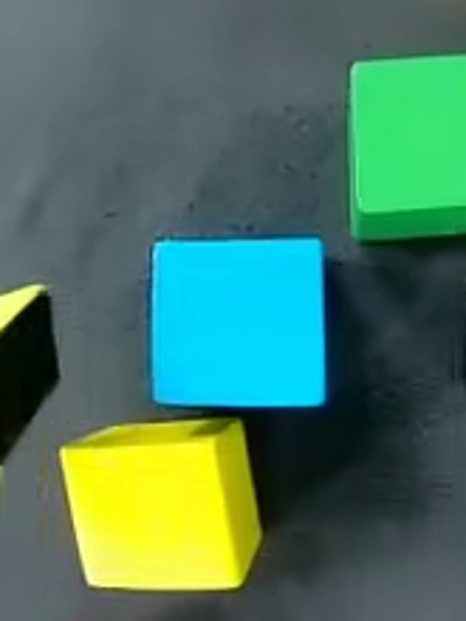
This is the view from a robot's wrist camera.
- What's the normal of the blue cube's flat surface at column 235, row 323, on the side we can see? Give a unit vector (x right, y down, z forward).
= (-0.18, -0.04, -0.98)
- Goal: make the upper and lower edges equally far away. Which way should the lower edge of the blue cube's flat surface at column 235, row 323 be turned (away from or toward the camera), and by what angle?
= Turn it away from the camera by 1°.
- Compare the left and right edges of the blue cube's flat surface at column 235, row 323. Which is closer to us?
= Right.
